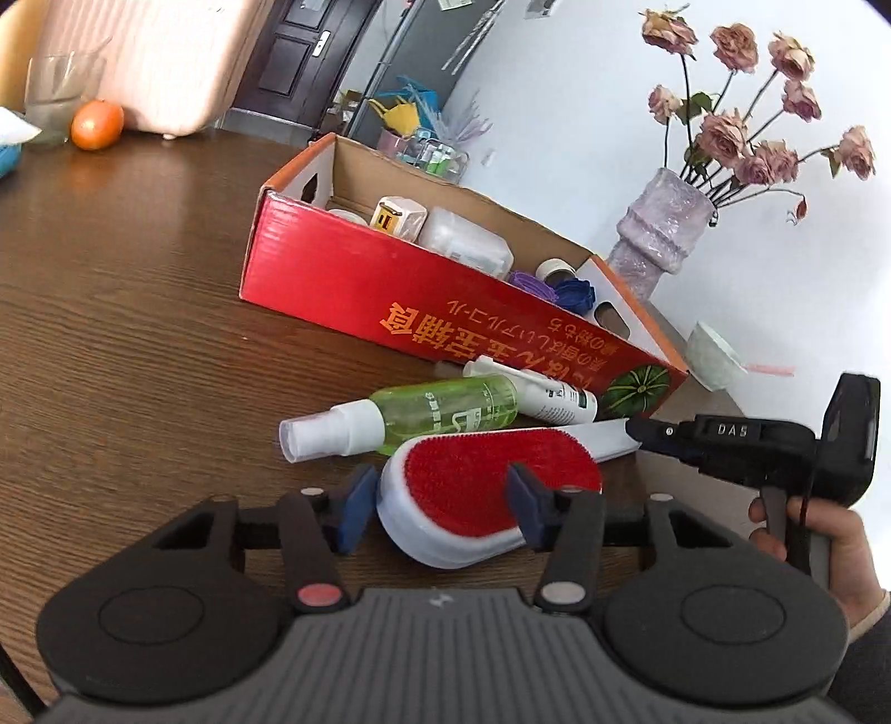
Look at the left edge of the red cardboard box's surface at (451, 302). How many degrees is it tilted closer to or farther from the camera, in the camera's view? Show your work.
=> Normal (right, down, forward): x=0.07, y=0.67, z=-0.74
Result: 5 degrees closer
